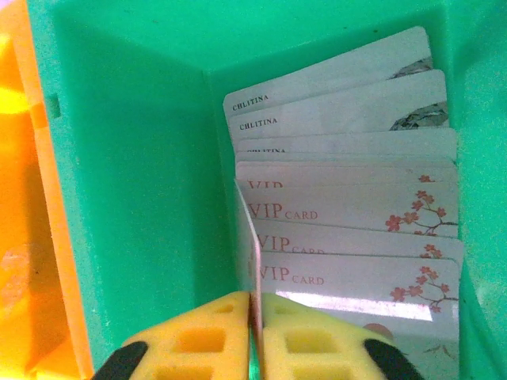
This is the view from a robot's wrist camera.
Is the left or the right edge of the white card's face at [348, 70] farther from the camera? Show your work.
Normal (right, down, forward): (-0.47, 0.12, -0.88)
Result: Left
